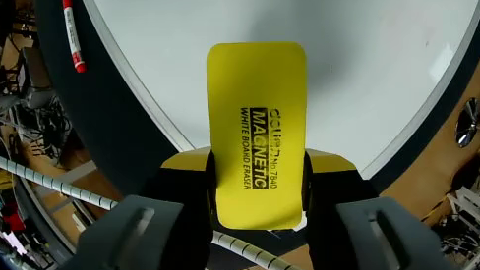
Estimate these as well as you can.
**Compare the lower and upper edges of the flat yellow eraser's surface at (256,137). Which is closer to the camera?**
The upper edge.

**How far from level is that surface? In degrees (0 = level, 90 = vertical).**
4 deg.

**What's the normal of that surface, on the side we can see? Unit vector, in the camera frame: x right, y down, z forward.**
[-0.11, 0.27, -0.96]

